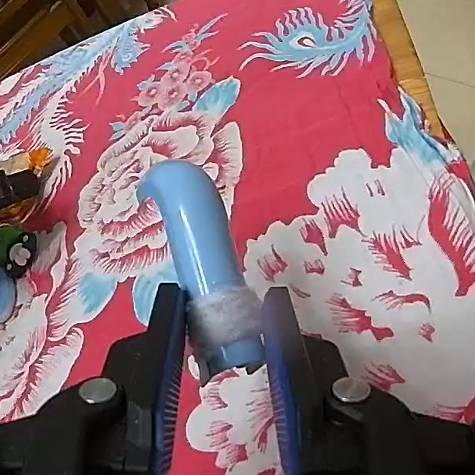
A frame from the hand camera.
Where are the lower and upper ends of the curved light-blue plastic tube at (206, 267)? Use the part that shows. (242, 374) and (172, 158)
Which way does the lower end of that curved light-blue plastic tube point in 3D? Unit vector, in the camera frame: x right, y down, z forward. x=0.31, y=0.86, z=-0.40
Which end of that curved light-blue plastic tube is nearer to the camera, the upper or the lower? The lower end
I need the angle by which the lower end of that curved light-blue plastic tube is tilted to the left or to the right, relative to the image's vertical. To the right by 18°
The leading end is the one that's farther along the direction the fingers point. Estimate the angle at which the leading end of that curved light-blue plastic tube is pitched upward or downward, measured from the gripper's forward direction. Upward by 42°
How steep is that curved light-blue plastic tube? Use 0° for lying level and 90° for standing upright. 15°
